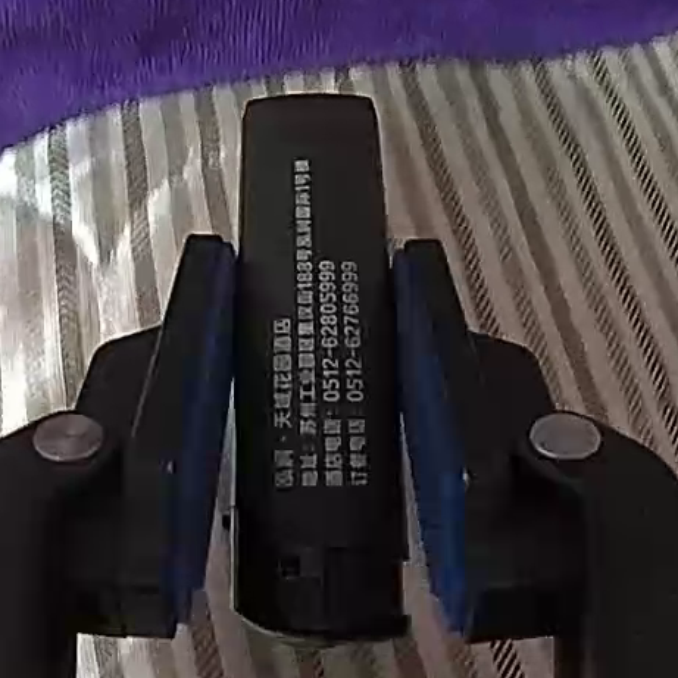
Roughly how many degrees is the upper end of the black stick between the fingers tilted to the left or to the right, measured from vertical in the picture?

Left by 2°

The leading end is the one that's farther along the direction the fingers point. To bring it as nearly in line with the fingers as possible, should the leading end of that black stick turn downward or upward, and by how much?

Turn it down by 40°

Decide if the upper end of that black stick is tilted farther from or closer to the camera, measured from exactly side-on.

Farther

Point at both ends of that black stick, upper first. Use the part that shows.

column 311, row 93 and column 329, row 645

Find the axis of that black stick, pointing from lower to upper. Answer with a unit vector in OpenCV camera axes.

(-0.04, -0.96, 0.26)

